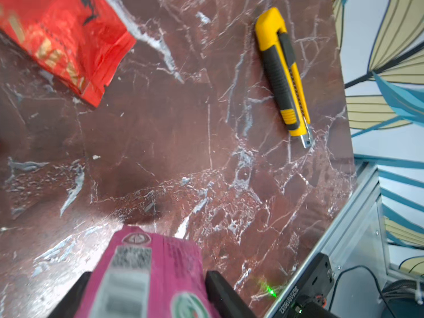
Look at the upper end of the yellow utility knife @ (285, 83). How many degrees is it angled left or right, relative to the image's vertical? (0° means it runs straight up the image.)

16 deg left

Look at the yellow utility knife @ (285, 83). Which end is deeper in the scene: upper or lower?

lower

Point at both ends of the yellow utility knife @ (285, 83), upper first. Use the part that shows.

(265, 11) and (304, 148)

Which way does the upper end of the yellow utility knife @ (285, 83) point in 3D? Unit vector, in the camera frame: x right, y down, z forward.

x=-0.40, y=-0.79, z=-0.46

